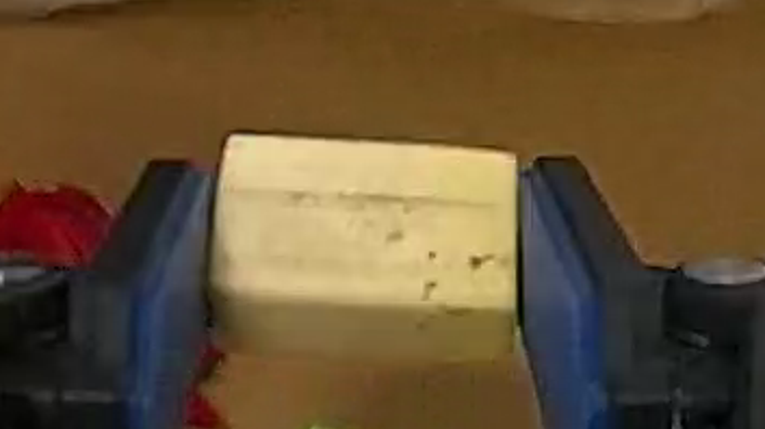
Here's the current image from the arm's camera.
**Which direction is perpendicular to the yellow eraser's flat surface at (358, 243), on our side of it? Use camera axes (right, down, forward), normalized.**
(0.01, -0.52, -0.85)

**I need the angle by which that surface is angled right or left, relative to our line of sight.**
0 degrees

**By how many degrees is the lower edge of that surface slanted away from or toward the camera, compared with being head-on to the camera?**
Toward by 30 degrees

